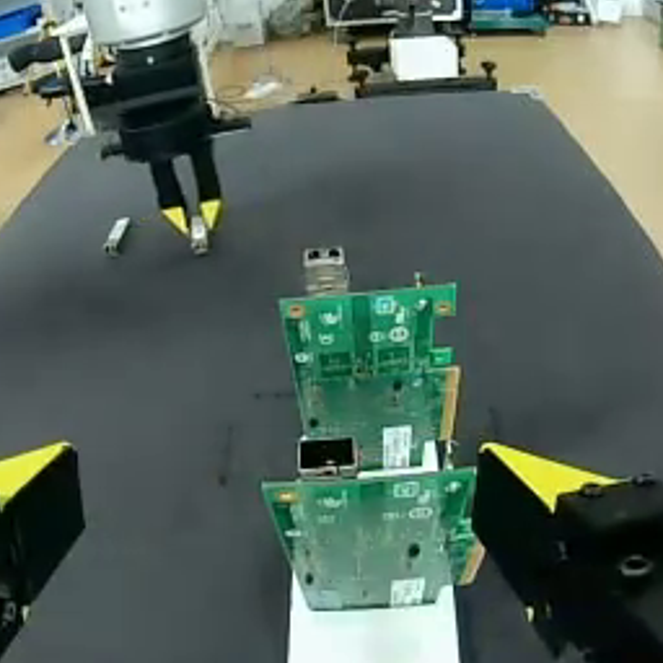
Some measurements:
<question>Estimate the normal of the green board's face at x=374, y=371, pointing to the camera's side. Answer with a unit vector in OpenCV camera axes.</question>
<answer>(0.03, 0.71, -0.71)</answer>
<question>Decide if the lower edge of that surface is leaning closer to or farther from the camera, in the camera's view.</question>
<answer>farther</answer>
